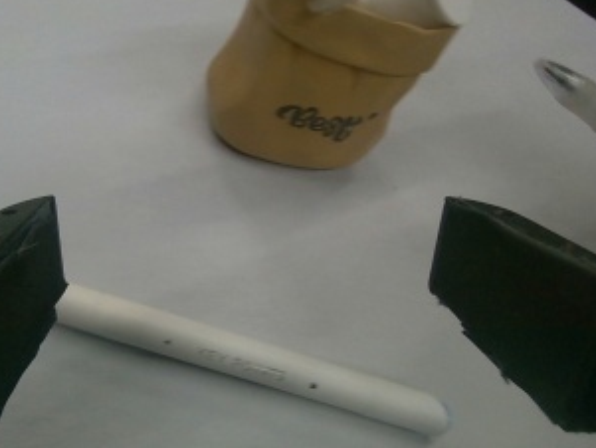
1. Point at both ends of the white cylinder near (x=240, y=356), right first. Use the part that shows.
(x=449, y=421) and (x=60, y=300)
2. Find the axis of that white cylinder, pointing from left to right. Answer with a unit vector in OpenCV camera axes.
x=0.91, y=0.31, z=0.26
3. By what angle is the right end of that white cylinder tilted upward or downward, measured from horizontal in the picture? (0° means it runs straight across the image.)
Down by 17°.
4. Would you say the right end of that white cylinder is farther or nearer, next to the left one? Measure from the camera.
Farther.
